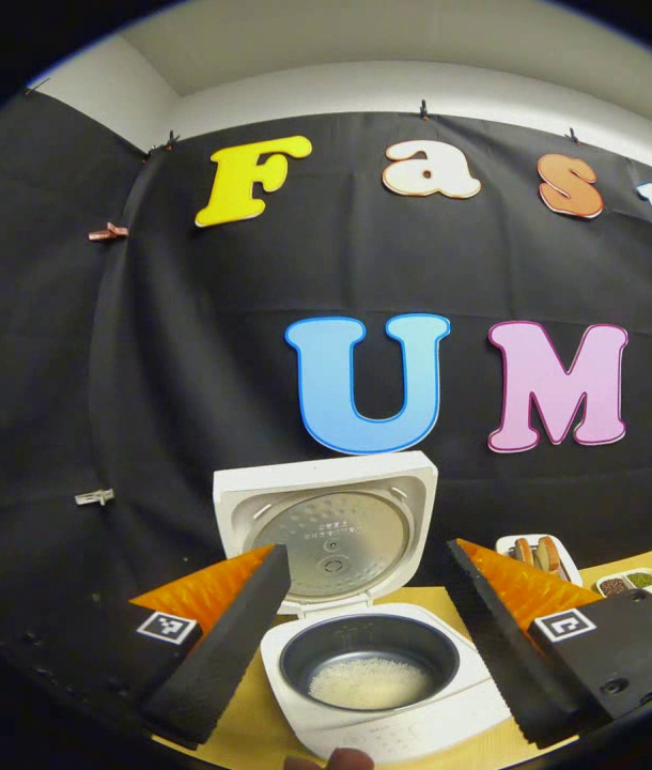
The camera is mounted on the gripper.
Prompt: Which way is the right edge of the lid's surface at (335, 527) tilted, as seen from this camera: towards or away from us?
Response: away from us

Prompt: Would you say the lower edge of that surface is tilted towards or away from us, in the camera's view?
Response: away from us

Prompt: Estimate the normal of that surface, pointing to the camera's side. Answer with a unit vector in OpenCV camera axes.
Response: [0.28, 0.25, -0.93]

